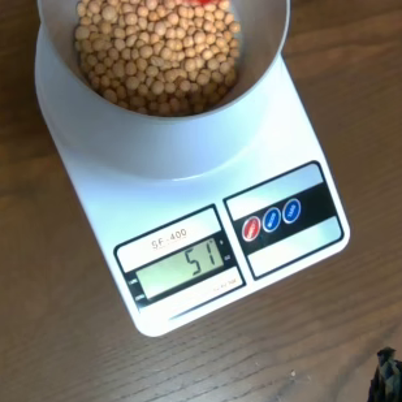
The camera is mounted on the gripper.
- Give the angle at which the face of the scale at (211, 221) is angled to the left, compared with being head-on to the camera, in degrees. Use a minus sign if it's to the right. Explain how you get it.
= Normal (right, down, forward): (0.22, -0.03, -0.97)
Result: -14
